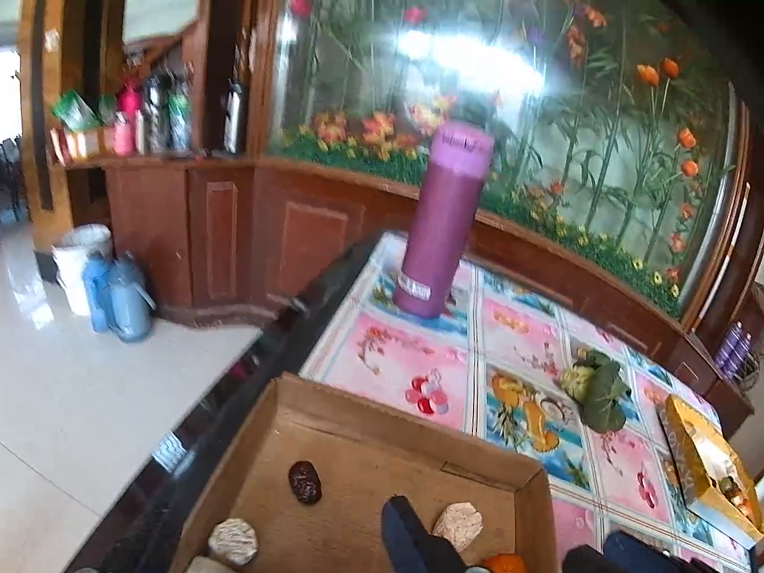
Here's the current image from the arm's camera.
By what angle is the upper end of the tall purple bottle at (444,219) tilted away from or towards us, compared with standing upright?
1 degree towards
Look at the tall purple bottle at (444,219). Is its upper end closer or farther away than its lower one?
closer
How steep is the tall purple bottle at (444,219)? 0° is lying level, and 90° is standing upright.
89 degrees
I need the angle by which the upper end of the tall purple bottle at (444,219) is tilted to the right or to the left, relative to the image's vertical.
16 degrees right
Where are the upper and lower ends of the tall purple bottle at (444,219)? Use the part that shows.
(468,124) and (414,315)
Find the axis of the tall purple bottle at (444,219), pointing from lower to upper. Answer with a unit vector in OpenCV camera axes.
(0.24, -0.87, -0.43)
